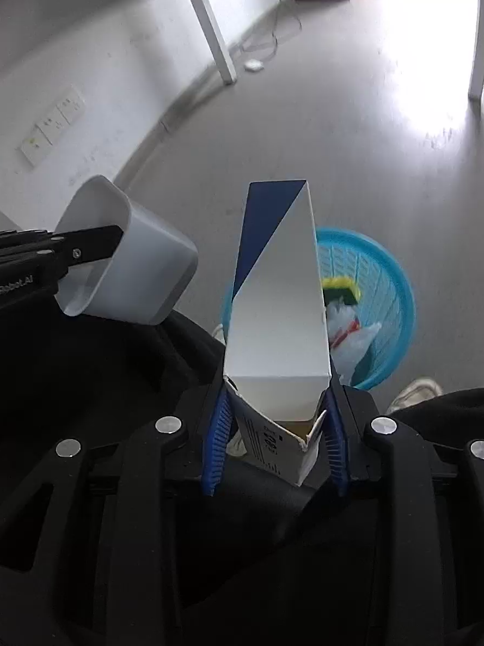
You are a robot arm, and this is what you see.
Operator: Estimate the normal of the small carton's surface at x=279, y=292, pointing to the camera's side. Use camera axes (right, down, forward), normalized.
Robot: x=-0.19, y=-0.54, z=-0.82
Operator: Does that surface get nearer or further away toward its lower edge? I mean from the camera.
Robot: nearer
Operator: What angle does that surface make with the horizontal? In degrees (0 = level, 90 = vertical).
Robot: 14°
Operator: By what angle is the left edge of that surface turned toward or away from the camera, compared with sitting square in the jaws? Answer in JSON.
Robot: {"direction": "away", "degrees": 6}
